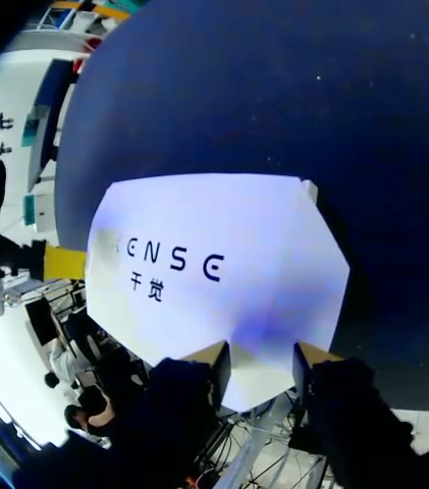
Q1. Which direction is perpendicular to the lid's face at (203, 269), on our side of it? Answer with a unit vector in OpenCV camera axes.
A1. x=-0.53, y=-0.14, z=-0.84

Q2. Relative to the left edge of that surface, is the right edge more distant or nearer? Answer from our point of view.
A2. Nearer.

